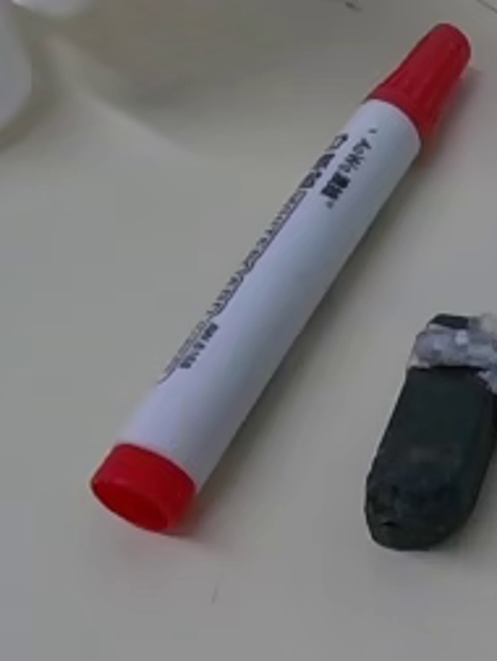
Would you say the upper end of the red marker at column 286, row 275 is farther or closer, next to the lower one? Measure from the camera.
farther
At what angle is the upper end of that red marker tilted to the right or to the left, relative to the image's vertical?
35 degrees right
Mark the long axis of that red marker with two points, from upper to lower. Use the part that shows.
column 460, row 31 and column 119, row 515
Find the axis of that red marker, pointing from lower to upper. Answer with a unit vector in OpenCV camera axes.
x=0.48, y=-0.69, z=0.54
